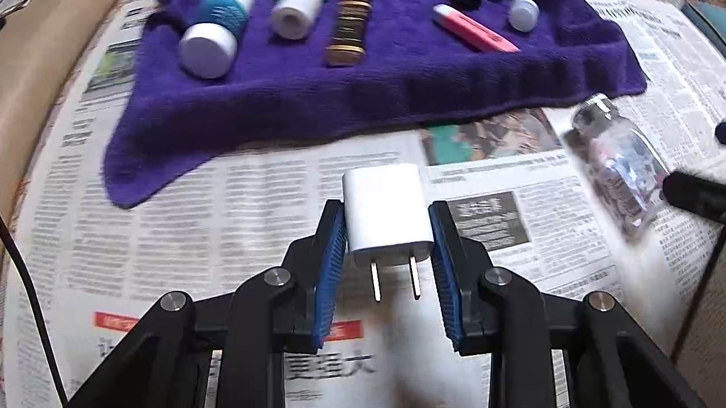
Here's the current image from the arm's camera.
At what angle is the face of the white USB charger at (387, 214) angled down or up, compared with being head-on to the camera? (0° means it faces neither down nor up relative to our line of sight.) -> up by 22°
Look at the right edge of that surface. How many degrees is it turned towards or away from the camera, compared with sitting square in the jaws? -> away by 3°
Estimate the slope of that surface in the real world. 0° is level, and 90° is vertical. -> 3°
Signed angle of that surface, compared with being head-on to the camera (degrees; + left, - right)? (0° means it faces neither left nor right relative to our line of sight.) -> -5
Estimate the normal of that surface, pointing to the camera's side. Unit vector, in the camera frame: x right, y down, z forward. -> (0.02, -0.40, -0.91)
